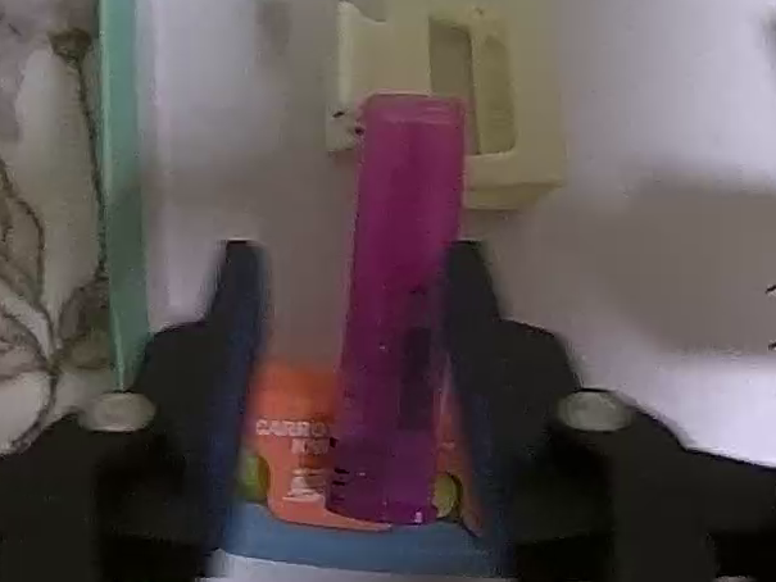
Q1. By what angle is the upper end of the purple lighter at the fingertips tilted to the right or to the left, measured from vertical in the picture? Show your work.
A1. Ends: upper x=423, y=93; lower x=368, y=524
Result: to the right by 7°

